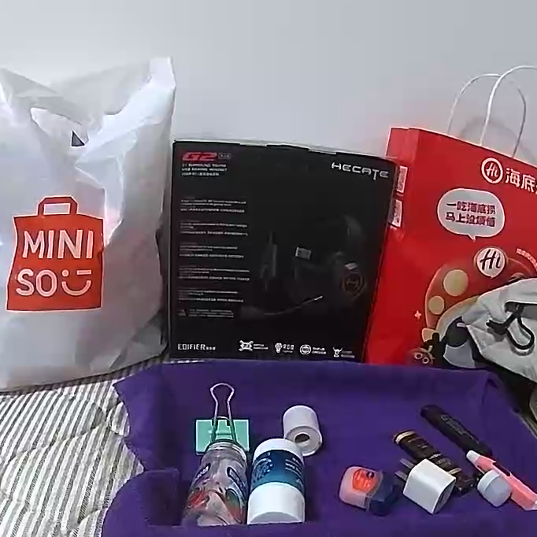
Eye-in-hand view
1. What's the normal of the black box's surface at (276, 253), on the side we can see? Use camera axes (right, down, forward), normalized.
(0.07, 0.25, -0.96)
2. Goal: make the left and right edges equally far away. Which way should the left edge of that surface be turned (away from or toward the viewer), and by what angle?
turn it away from the viewer by 5 deg
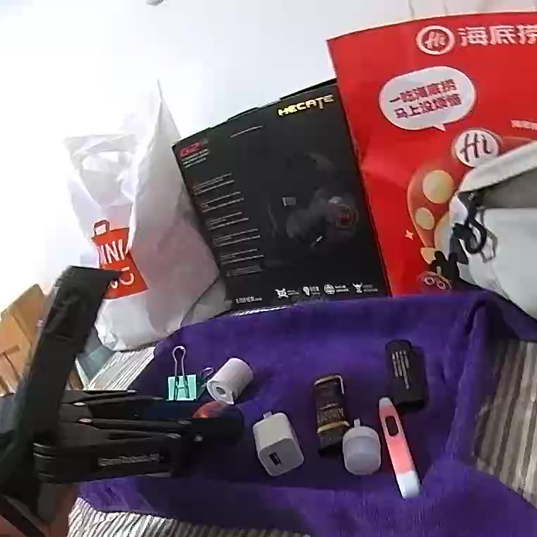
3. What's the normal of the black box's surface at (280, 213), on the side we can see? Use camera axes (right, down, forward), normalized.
(-0.52, 0.44, -0.73)
